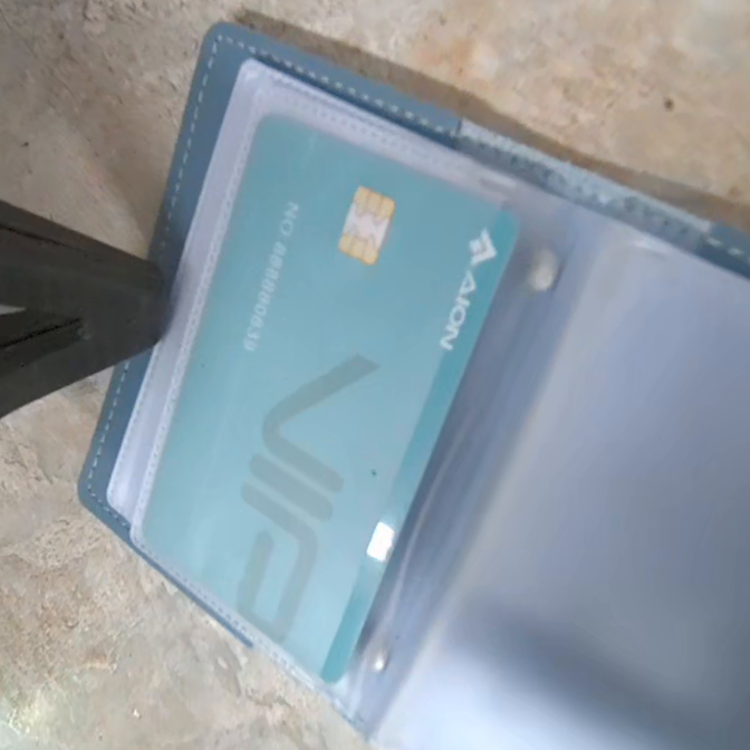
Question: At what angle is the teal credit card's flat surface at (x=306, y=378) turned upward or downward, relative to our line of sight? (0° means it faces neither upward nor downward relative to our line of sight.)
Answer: downward by 3 degrees

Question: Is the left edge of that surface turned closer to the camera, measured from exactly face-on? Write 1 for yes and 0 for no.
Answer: 0

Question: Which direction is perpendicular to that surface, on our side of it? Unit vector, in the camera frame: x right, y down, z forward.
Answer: [-0.46, 0.04, -0.89]

